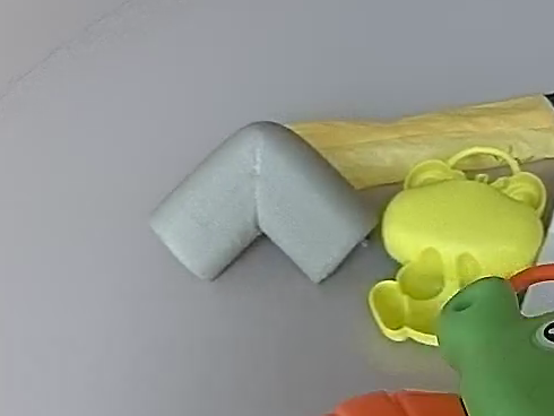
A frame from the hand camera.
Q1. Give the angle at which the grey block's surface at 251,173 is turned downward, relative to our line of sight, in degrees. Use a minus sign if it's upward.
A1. 4

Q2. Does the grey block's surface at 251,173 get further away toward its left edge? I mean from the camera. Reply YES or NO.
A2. YES

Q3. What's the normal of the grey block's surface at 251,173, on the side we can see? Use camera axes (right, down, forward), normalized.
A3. x=-0.19, y=0.12, z=-0.97

